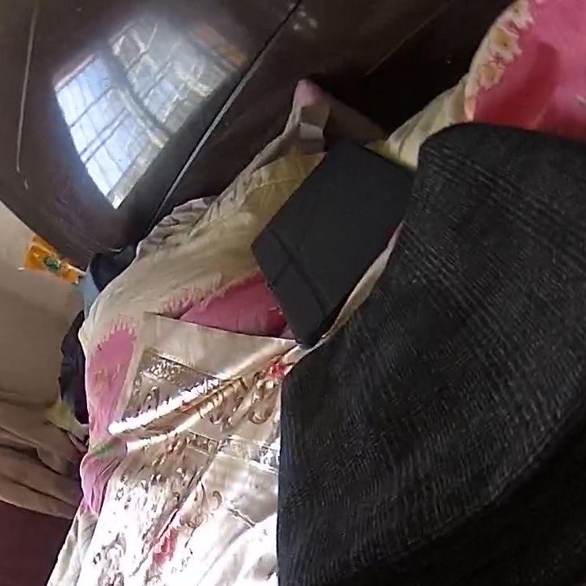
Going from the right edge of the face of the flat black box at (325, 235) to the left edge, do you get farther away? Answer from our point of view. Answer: Yes.
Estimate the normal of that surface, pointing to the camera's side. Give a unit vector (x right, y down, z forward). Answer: x=-0.74, y=-0.53, z=-0.41
